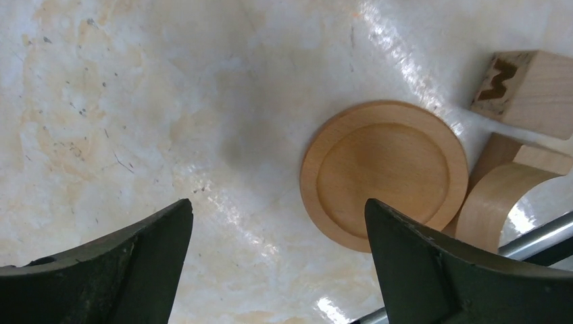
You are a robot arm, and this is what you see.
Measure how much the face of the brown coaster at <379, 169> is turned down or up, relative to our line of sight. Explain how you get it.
Normal (right, down, forward): x=-0.12, y=0.33, z=-0.94
Result: Down by 21°.
